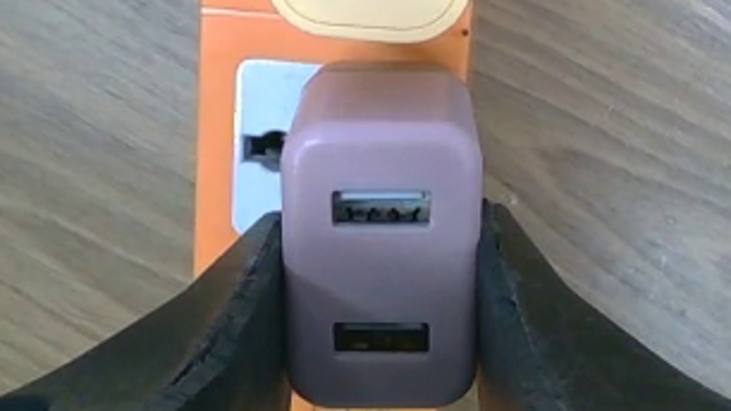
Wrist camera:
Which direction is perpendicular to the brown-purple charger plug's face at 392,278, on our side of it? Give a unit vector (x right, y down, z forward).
(-0.06, 0.32, -0.95)
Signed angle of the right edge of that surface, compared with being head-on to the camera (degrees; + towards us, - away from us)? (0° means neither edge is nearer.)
2
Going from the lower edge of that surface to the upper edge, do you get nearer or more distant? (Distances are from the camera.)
nearer
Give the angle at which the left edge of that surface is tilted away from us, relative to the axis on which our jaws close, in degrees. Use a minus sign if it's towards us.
0
